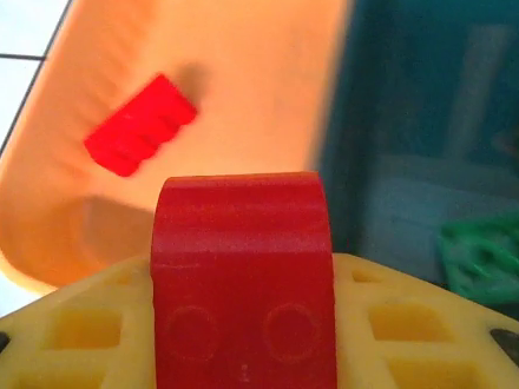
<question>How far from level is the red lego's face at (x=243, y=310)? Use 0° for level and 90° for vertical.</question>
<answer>26°</answer>
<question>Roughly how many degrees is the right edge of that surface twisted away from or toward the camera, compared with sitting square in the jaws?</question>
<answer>6° toward</answer>
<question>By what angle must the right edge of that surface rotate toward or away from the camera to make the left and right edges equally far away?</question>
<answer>turn it 6° away from the camera</answer>
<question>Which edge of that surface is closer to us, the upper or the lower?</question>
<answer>upper</answer>
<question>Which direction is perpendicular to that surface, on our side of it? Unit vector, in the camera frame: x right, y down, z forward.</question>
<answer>[-0.06, 0.13, -0.99]</answer>
